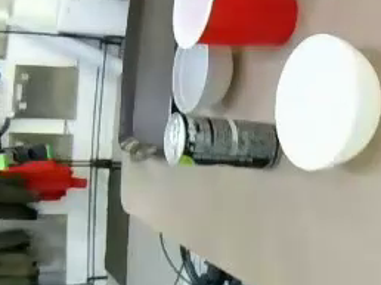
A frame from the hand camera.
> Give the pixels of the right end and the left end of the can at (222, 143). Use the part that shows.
(280, 149) and (165, 138)
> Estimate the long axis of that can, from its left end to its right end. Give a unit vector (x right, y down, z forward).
x=0.92, y=0.08, z=0.38
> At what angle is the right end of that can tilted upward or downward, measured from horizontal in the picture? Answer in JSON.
{"direction": "down", "degrees": 5}
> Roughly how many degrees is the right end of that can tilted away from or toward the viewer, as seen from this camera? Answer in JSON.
{"direction": "away", "degrees": 26}
